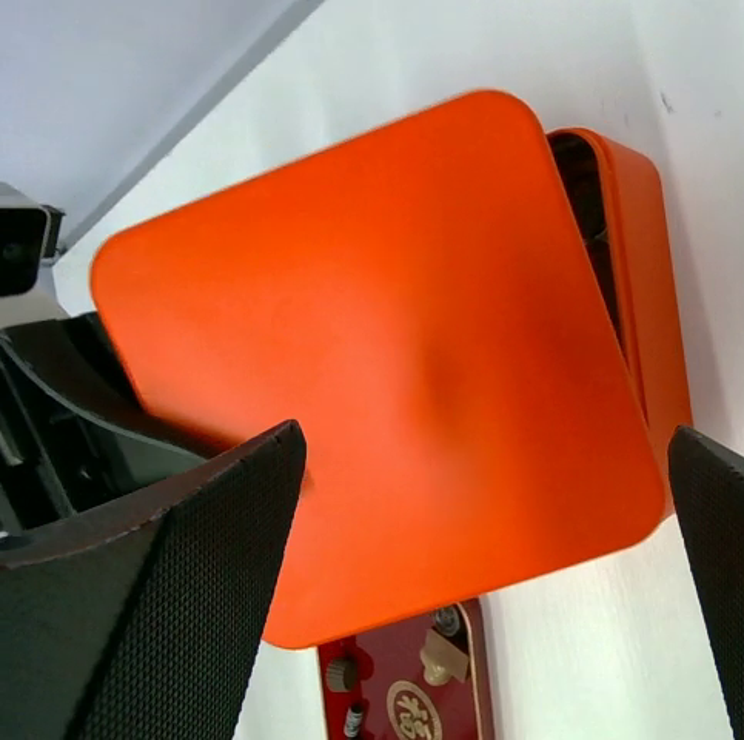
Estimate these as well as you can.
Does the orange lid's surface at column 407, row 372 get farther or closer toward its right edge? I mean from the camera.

closer

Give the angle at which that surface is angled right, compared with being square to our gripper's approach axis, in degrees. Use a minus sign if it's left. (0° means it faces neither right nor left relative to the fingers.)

-6

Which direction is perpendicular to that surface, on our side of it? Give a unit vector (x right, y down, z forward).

[-0.27, 0.14, -0.95]

